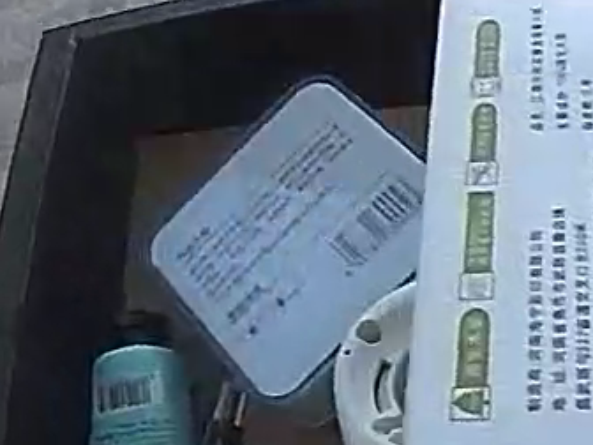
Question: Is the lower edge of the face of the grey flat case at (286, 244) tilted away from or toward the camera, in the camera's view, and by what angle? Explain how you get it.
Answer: Normal (right, down, forward): x=-0.49, y=-0.43, z=-0.76
Result: toward by 28 degrees

